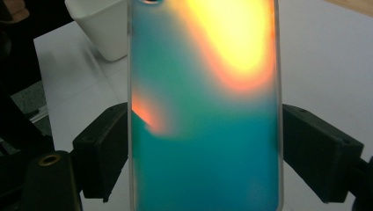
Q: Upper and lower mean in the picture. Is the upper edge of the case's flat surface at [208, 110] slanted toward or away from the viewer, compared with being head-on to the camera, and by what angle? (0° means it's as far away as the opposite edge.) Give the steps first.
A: Normal (right, down, forward): [0.05, -0.05, -1.00]
Result: 1 deg away from the viewer
